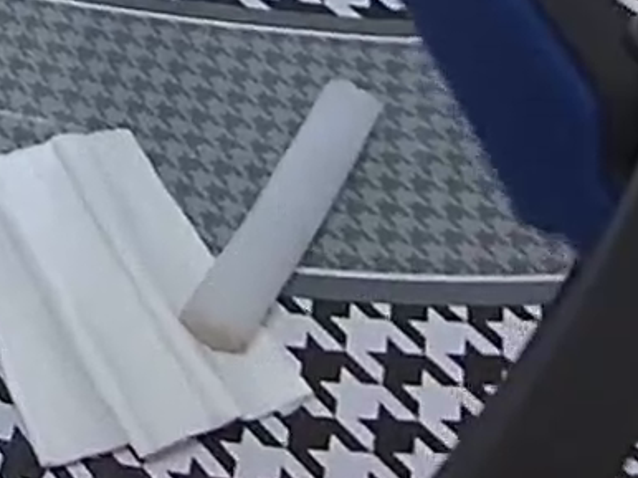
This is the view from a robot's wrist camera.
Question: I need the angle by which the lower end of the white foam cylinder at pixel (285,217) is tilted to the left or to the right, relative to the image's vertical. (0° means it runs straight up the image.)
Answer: 30 degrees left

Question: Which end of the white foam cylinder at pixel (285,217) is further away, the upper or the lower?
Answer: Upper

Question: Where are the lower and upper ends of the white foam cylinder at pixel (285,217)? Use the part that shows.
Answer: (206,347) and (357,83)

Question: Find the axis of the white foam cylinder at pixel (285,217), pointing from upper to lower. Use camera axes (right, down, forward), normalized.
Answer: x=-0.34, y=0.76, z=-0.55

